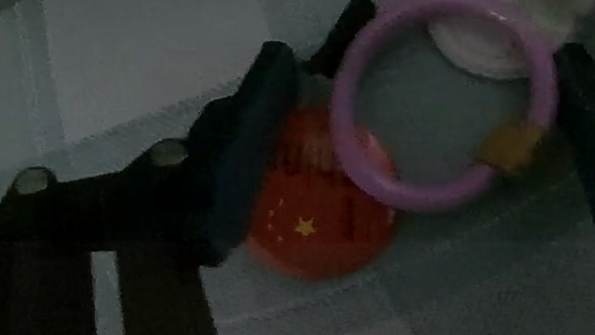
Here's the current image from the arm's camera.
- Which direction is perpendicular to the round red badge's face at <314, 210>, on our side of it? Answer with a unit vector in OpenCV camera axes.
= [-0.20, 0.01, -0.98]
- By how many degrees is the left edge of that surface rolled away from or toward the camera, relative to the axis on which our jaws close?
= 1 degree toward the camera
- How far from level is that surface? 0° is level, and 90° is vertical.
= 2 degrees
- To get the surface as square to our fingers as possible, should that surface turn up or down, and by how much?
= turn it 42 degrees down
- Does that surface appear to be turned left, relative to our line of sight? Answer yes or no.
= yes
